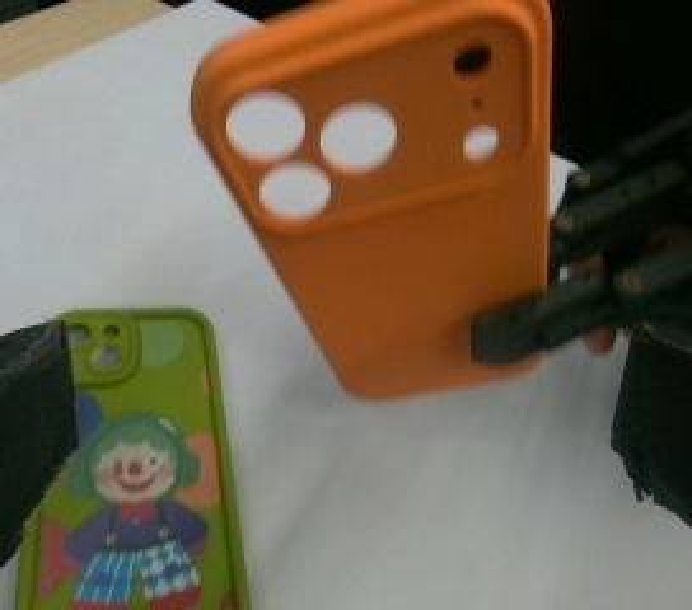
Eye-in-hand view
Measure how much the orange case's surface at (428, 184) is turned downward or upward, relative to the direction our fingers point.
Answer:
34 degrees down
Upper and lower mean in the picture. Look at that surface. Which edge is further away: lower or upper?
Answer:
lower
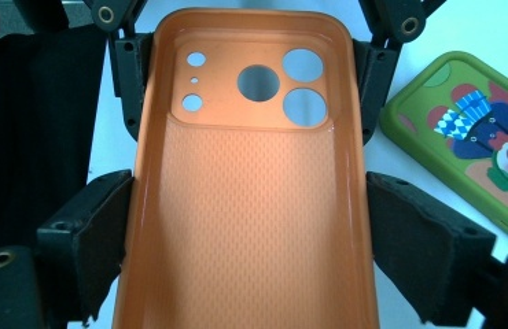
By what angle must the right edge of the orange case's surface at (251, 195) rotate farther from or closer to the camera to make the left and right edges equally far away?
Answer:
turn it 5 degrees closer to the camera
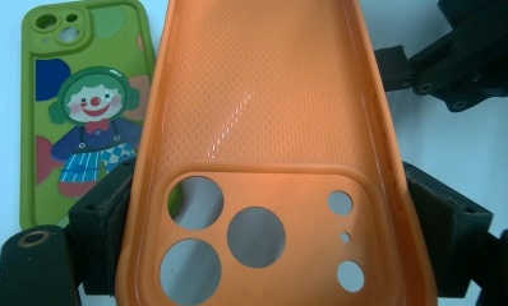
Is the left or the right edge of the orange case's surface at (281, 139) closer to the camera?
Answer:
left
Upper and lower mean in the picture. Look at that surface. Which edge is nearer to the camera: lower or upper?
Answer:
lower
